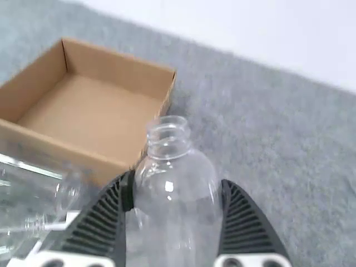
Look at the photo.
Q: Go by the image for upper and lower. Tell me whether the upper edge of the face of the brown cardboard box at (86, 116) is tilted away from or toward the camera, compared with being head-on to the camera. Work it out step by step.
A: Normal (right, down, forward): (0.14, -0.65, -0.75)
Result: Away
